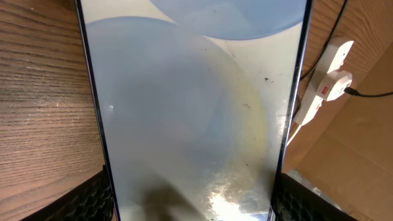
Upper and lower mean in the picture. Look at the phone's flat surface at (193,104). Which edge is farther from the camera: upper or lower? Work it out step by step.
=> Normal (right, down, forward): x=0.01, y=0.35, z=-0.94
Result: The lower edge.
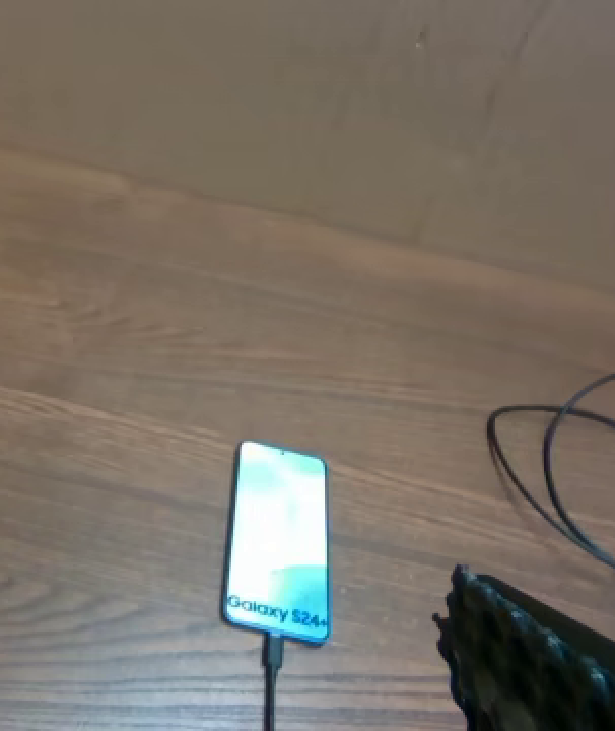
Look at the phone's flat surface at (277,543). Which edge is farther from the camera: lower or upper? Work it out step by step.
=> Normal (right, down, forward): x=0.32, y=-0.68, z=-0.66
Result: The upper edge.
